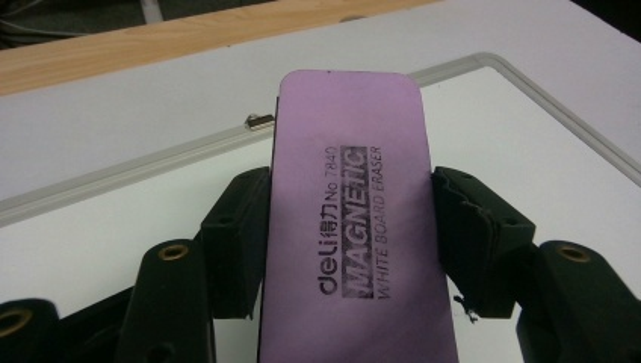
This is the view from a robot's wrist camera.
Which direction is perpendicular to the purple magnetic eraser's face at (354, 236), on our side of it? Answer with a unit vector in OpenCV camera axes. (0.04, -0.41, -0.91)
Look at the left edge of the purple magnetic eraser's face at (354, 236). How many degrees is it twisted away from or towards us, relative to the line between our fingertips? towards by 2°
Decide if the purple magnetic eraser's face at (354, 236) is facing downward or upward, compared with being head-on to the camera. up
